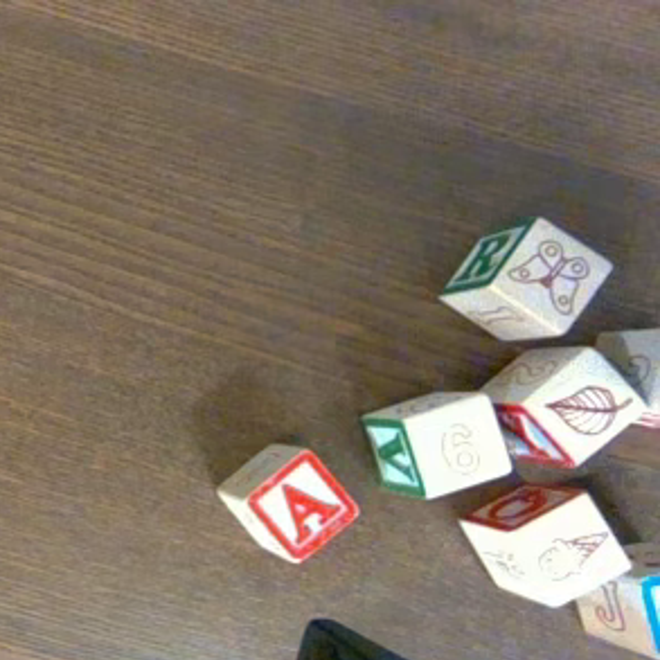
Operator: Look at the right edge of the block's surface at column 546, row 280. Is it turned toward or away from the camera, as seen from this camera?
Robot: Away from the camera
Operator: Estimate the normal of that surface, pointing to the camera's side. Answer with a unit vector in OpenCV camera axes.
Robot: (0.40, -0.07, -0.91)
